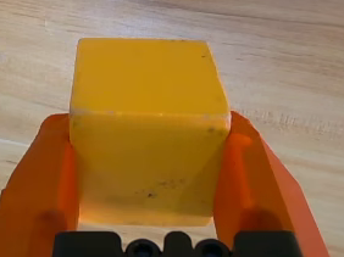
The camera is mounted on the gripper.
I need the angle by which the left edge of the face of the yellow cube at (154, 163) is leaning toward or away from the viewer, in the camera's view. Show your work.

Normal (right, down, forward): [0.06, 0.60, -0.80]
Result: Toward by 2 degrees.

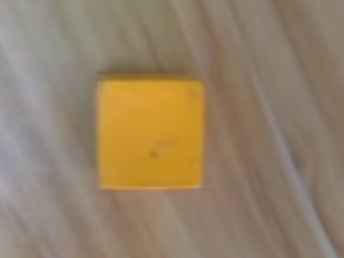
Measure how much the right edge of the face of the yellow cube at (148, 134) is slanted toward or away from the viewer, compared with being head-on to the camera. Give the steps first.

Normal (right, down, forward): [0.11, 0.13, -0.98]
Result: Away by 4 degrees.

